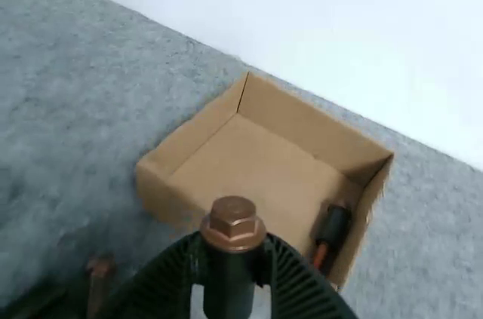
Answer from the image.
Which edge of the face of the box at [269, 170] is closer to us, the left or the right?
the left edge
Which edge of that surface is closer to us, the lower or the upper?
the lower edge
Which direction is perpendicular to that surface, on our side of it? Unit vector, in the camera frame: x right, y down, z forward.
(0.20, -0.65, -0.73)
